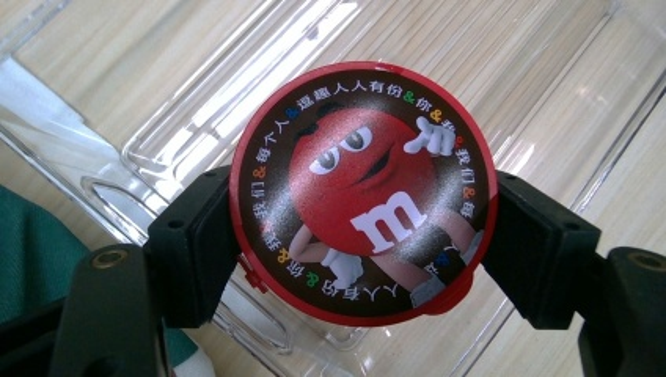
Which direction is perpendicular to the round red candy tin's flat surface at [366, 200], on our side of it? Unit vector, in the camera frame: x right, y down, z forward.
[0.01, -0.07, -1.00]

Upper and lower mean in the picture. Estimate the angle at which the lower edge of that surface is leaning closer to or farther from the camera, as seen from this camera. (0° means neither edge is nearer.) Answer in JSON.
{"direction": "closer", "degrees": 2}

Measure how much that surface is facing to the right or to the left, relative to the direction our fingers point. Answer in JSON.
{"direction": "right", "degrees": 1}

